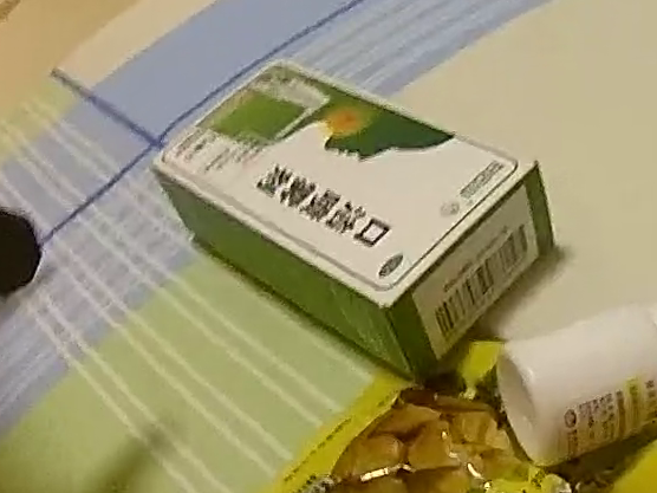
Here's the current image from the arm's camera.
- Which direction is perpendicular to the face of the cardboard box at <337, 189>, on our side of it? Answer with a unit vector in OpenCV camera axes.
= [-0.32, -0.68, -0.66]
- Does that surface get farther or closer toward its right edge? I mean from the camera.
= closer
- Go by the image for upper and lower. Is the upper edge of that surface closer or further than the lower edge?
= further
